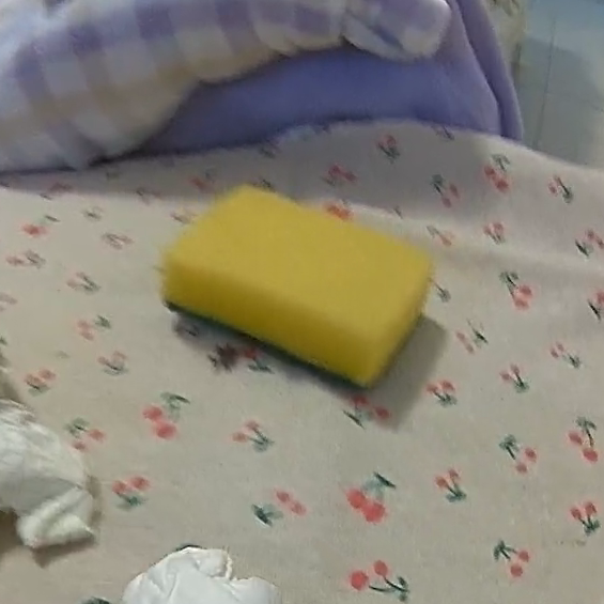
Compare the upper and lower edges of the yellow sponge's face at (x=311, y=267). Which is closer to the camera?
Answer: The lower edge
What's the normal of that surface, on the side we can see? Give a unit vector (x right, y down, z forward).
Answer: (0.08, -0.73, -0.68)
